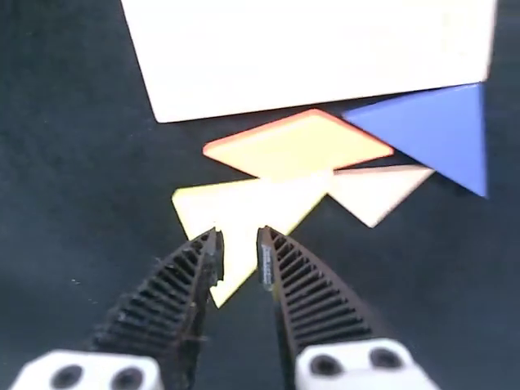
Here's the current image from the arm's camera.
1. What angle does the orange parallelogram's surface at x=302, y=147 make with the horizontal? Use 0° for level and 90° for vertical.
3 degrees.
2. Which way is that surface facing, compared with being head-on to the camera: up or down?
Down.
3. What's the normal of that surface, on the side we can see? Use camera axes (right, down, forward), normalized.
[0.01, 0.52, -0.85]
